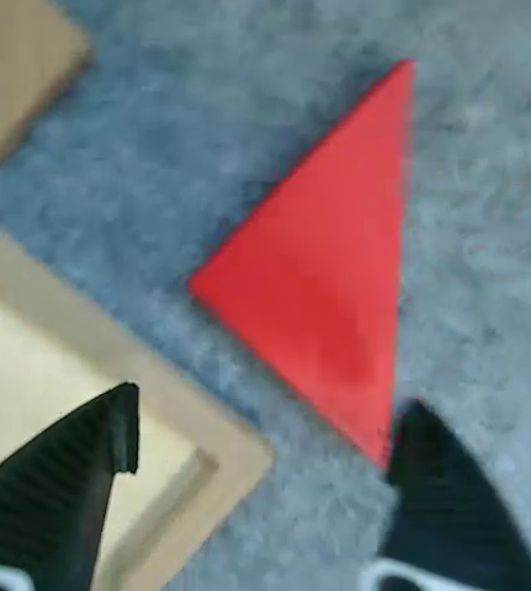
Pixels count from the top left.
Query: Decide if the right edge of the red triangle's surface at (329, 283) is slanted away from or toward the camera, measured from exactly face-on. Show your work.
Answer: Normal (right, down, forward): (0.19, 0.13, -0.97)
Result: Away
